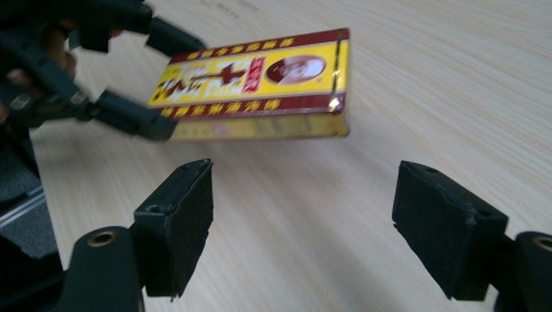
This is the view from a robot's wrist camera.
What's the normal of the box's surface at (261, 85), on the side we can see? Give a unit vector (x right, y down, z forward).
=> x=-0.30, y=-0.49, z=-0.82
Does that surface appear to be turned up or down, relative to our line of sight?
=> Up.
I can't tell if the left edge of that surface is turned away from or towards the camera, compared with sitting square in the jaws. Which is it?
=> Away.
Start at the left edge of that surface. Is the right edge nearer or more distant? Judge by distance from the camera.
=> Nearer.
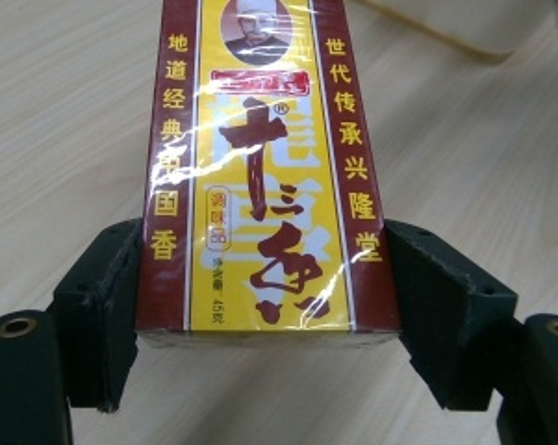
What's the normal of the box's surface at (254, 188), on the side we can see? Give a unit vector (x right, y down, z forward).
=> x=0.13, y=-0.39, z=-0.91
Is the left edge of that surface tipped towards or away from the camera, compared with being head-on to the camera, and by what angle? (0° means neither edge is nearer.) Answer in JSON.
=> {"direction": "towards", "degrees": 5}
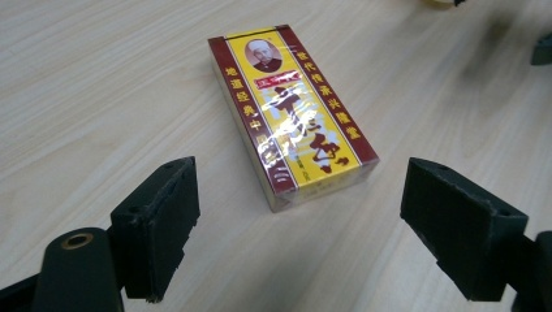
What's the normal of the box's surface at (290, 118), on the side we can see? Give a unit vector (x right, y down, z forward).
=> x=0.06, y=-0.51, z=-0.86
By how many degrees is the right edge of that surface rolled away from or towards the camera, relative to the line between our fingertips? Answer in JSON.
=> {"direction": "away", "degrees": 3}
